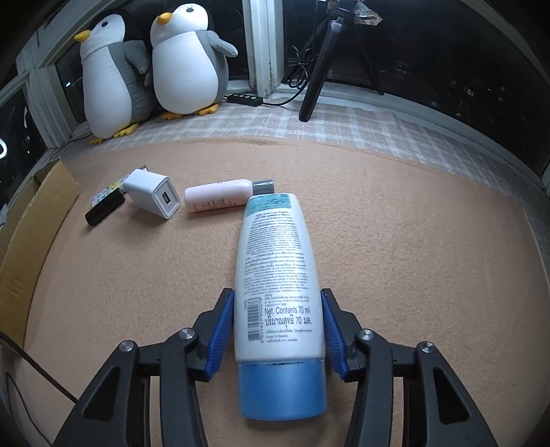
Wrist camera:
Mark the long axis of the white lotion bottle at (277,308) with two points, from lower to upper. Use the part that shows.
(286,420) and (269,193)

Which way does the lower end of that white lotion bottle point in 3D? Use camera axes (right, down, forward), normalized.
(0.07, 0.78, -0.62)

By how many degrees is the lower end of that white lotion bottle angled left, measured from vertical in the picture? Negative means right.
-4

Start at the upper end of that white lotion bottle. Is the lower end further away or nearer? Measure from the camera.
nearer

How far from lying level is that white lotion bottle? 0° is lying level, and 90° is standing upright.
1 degree

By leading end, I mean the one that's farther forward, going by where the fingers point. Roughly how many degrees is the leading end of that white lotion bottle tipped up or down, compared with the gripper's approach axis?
41 degrees up

